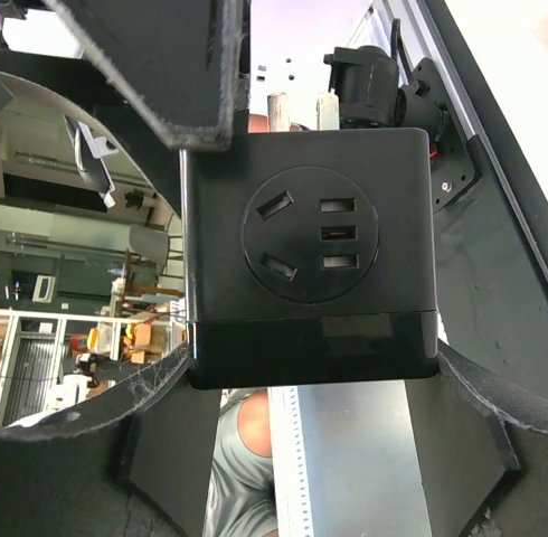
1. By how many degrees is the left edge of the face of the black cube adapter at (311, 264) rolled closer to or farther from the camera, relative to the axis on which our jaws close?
3 deg closer to the camera
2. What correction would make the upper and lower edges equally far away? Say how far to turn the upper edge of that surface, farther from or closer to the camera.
Turn it 1 deg farther from the camera
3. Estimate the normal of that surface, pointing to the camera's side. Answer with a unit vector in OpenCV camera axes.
[-0.05, 0.03, -1.00]
